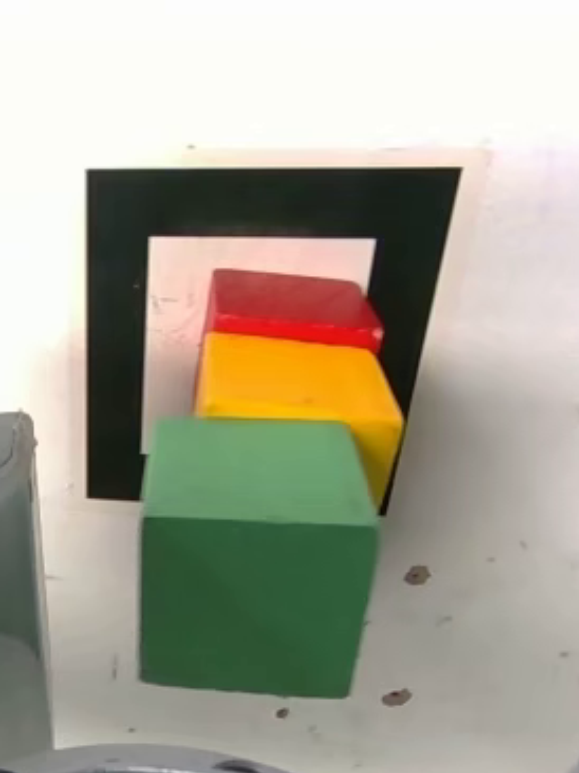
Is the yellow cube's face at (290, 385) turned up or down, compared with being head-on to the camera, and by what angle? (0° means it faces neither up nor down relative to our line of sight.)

64 degrees up

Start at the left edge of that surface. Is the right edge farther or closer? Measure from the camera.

farther

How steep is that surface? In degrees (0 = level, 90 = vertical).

87 degrees

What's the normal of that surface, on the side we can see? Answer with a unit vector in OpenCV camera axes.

x=0.15, y=-0.89, z=-0.43

